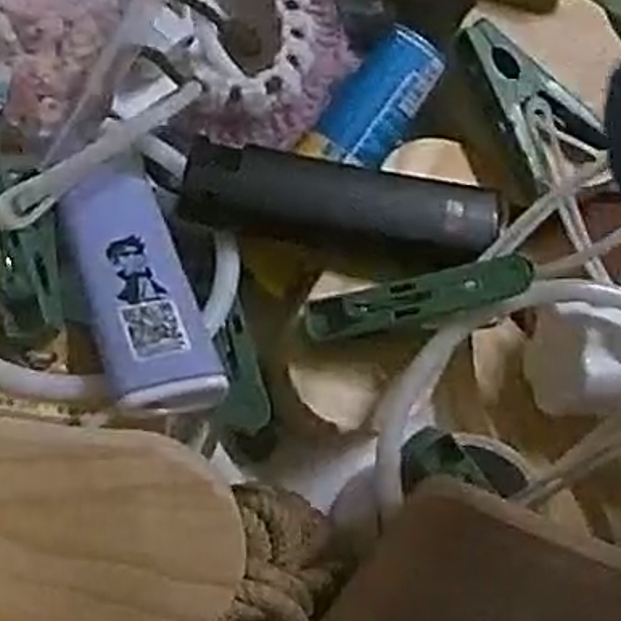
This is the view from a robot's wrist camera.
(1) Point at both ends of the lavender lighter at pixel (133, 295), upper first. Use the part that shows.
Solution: (91, 171) and (179, 416)
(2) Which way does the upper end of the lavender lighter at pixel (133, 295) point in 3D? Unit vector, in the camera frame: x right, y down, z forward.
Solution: x=-0.39, y=-0.78, z=0.49
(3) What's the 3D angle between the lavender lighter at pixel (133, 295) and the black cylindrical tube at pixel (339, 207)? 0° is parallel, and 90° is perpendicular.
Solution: 61 degrees
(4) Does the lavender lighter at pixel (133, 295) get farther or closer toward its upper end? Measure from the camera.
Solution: Farther
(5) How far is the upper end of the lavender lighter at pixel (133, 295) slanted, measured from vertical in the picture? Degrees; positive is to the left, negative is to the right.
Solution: 20
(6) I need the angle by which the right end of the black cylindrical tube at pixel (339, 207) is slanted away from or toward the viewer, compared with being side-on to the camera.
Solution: 5 degrees away
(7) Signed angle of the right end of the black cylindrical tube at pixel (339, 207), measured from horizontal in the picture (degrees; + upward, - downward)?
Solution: -10
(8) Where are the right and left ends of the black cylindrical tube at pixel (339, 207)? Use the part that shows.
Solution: (503, 231) and (175, 175)
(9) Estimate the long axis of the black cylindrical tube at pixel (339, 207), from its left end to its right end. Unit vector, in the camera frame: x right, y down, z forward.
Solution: x=0.98, y=0.19, z=0.09
